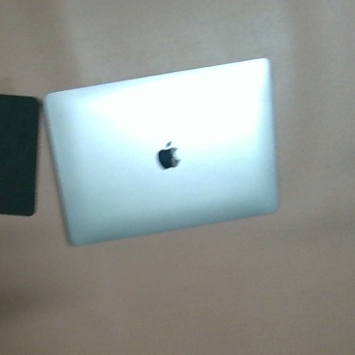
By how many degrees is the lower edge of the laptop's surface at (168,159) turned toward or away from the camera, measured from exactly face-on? 2° away
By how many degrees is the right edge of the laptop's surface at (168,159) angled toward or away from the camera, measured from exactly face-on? 13° away
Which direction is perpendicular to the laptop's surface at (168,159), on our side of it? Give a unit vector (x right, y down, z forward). [0.25, 0.08, -0.97]
